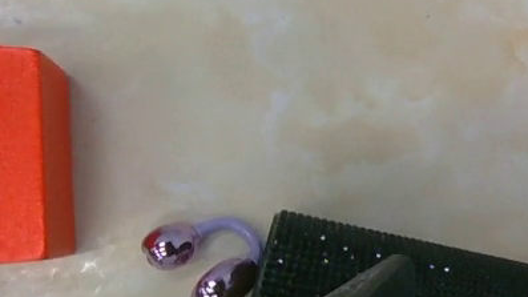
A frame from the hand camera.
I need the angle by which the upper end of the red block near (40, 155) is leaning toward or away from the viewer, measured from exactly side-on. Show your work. Ends: upper (45, 50); lower (34, 259)
Axis, lower to upper (right, down, forward): [0.03, -0.99, 0.16]
Result: 8° away from the viewer
